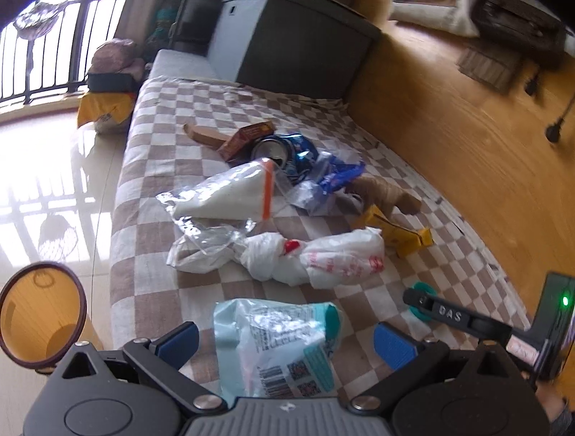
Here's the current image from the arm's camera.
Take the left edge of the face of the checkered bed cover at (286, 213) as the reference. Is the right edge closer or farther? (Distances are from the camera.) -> farther
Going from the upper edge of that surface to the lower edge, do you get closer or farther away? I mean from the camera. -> closer
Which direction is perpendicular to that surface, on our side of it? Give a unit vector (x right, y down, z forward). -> [0.34, -0.73, -0.59]
